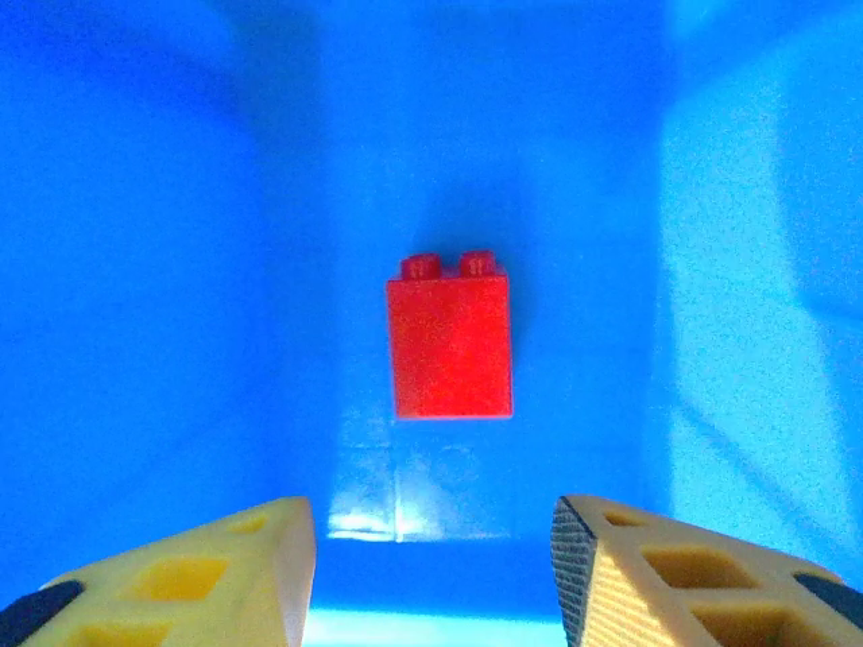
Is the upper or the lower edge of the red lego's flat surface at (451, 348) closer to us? upper
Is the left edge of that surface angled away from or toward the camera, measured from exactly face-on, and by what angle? 4 degrees away
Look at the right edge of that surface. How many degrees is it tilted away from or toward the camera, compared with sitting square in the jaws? 6 degrees toward
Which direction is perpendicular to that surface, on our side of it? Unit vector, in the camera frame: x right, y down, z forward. [-0.11, 0.20, -0.97]
